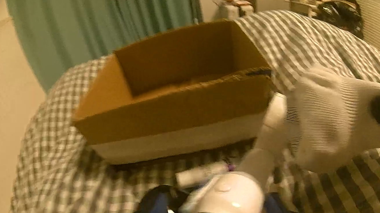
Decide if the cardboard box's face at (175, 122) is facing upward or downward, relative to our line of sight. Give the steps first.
Normal (right, down, forward): (0.04, 0.60, -0.80)
Result: down
